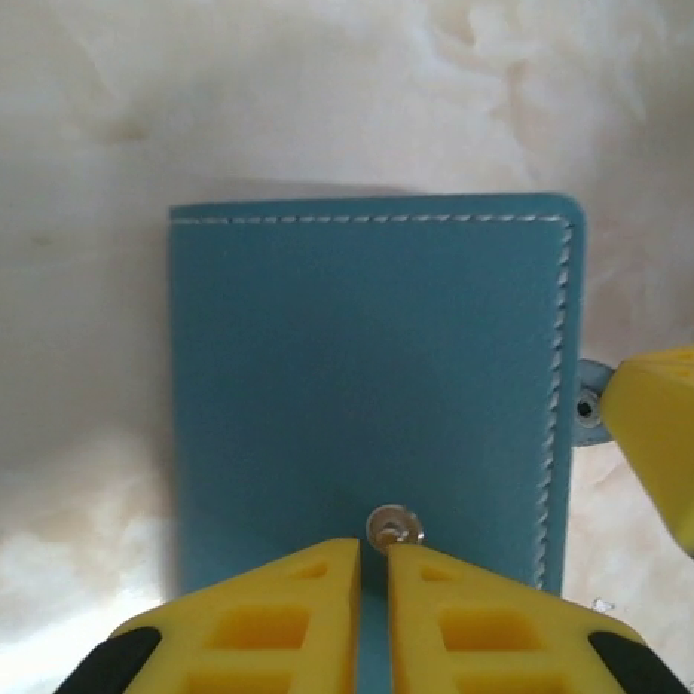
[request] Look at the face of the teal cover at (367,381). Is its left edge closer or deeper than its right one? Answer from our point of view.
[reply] deeper
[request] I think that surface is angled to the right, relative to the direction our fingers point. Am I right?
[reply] no
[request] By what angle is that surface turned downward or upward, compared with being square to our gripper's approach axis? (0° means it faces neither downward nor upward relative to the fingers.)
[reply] up by 18 deg
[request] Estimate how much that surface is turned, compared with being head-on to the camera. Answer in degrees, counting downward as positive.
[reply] 10
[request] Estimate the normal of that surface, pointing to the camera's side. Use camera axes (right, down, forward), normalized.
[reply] x=-0.42, y=0.10, z=-0.90
